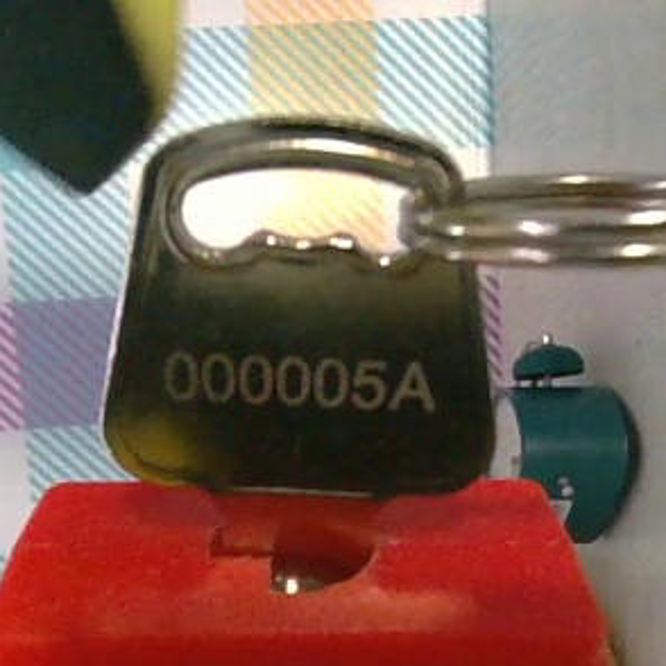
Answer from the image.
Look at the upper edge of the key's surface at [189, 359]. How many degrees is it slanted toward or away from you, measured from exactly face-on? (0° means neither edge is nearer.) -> away by 4°
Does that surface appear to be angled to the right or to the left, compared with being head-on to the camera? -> left
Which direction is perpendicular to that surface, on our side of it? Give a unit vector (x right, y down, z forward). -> x=-0.20, y=-0.09, z=-0.97
